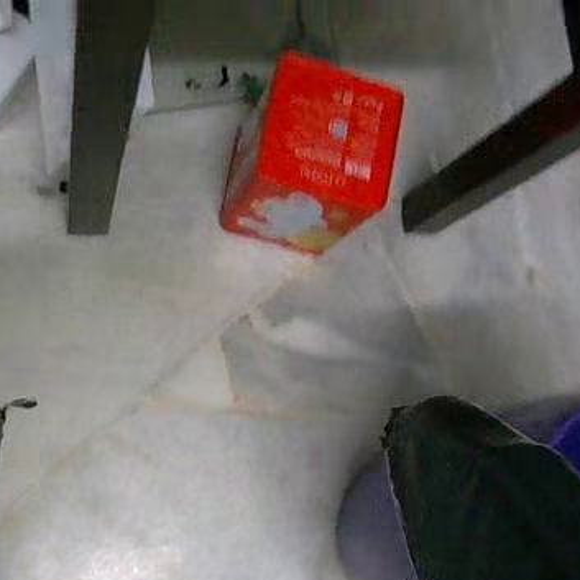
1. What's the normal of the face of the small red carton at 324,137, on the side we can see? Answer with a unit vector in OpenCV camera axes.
x=0.31, y=-0.14, z=-0.94
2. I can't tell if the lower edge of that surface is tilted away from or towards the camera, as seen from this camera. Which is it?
towards
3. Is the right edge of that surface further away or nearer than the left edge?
further away
